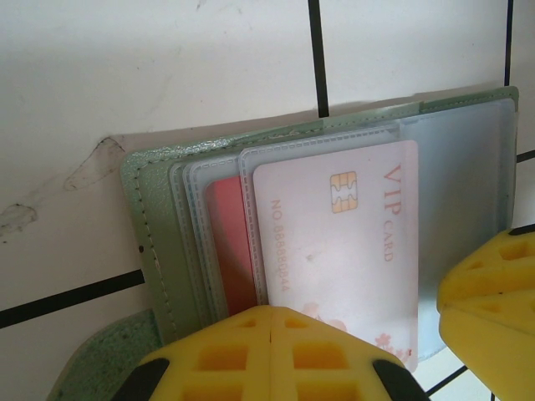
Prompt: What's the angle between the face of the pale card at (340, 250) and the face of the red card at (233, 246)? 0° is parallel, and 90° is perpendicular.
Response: 6 degrees

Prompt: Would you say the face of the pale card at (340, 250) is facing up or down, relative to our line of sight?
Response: Down

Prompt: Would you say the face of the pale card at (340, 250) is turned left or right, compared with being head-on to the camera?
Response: Right

